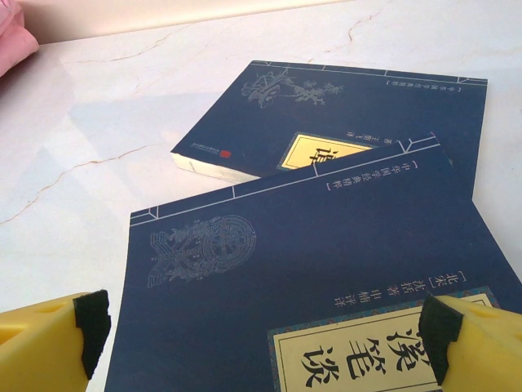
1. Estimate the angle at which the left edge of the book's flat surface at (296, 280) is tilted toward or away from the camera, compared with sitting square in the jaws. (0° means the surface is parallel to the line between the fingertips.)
11° away
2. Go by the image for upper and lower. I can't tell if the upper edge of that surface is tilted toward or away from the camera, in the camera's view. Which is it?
Away
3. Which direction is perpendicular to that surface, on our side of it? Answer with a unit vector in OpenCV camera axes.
x=-0.20, y=-0.57, z=-0.80
